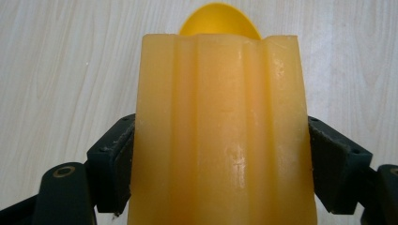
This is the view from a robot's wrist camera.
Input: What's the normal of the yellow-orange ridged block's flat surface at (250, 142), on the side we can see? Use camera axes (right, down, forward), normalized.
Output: [0.09, -0.17, -0.98]
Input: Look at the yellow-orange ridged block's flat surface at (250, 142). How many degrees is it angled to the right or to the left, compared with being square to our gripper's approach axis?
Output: 6 degrees right
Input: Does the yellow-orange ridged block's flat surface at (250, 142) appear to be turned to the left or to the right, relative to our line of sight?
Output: right
